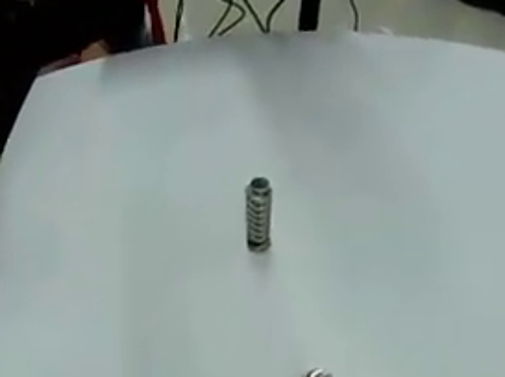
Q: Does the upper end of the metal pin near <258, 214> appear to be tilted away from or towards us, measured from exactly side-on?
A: Towards us.
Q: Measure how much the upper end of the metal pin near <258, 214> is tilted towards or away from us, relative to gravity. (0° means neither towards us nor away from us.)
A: 0 degrees.
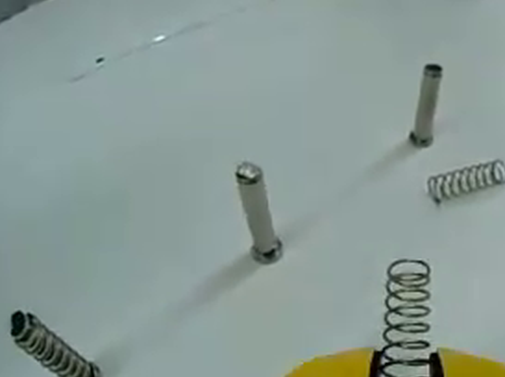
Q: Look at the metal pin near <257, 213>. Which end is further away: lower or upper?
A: The lower end.
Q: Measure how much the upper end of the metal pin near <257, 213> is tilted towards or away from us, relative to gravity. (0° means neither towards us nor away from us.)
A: 1 degree towards us.
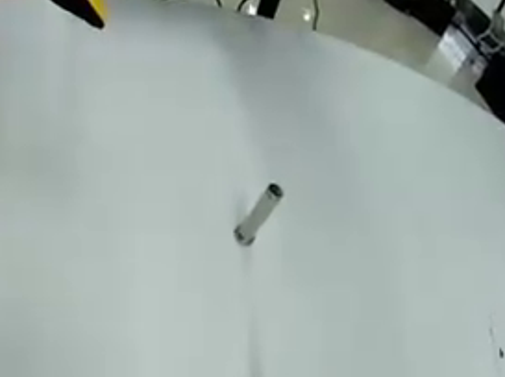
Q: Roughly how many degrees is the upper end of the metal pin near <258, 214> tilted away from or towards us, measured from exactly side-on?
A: 48 degrees towards us.
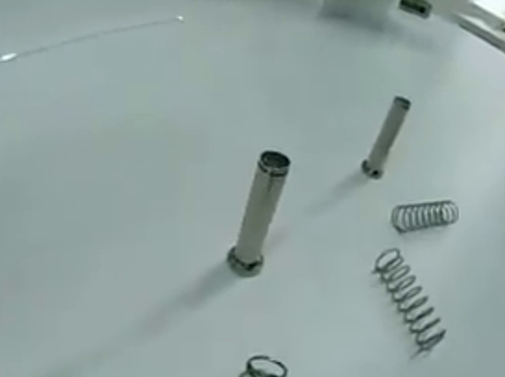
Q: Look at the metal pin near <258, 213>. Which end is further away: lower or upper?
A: The lower end.
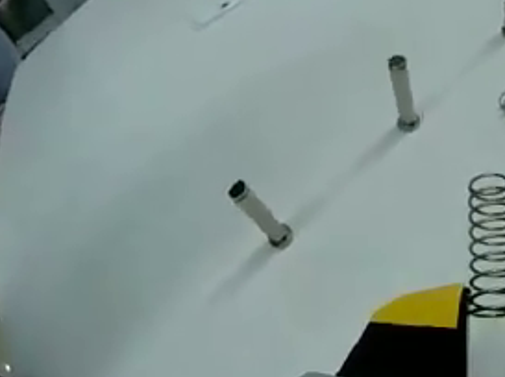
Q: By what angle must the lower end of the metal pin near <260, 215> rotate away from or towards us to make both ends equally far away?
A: Turn it 50 degrees towards us.
